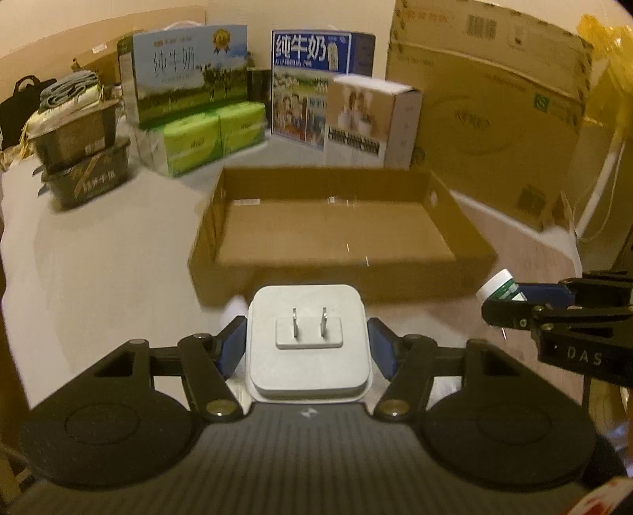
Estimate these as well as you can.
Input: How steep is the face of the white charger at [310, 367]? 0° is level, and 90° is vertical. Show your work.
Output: Normal (right, down, forward): (0.03, -0.72, -0.69)
Up: (0.07, -0.74, -0.67)
Result: 3°
